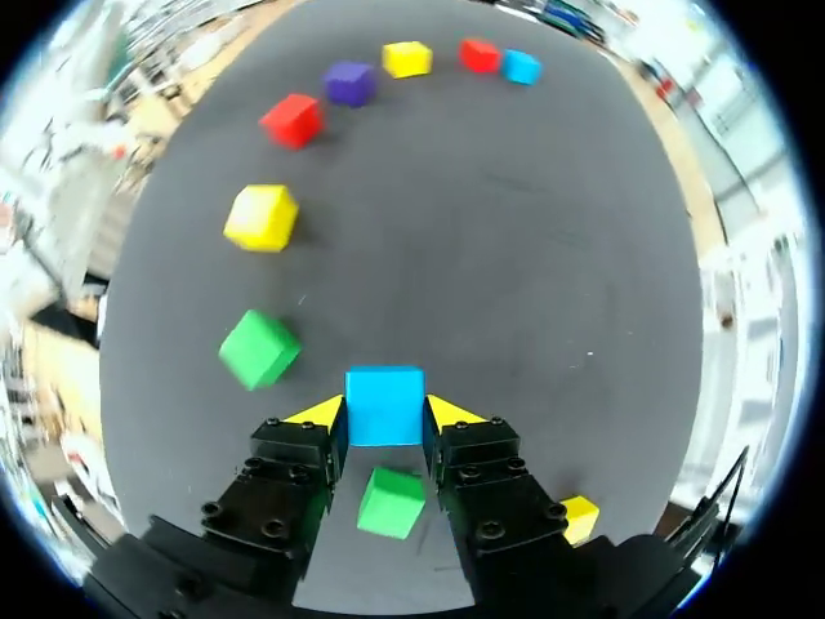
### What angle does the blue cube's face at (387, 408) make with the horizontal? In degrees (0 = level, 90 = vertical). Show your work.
Normal (right, down, forward): (0.09, -0.10, -0.99)
Up: (0.07, -0.14, -0.99)
Result: 3°

